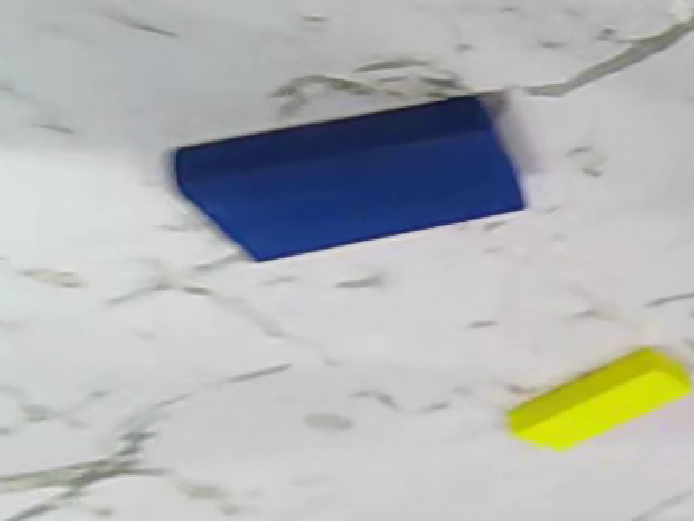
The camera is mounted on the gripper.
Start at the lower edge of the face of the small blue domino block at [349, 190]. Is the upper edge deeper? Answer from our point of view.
No.

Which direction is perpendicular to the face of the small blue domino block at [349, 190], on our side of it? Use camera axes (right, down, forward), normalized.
x=0.07, y=0.81, z=-0.58

